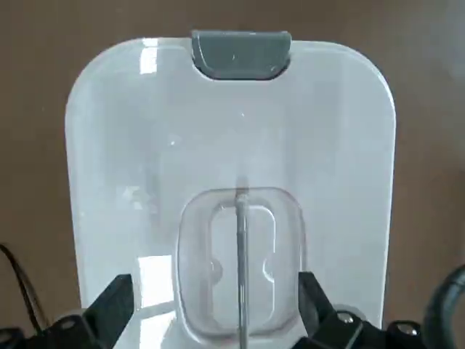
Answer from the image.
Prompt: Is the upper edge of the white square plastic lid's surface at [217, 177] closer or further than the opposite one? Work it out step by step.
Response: Normal (right, down, forward): (0.12, 0.18, -0.98)
Result: Closer

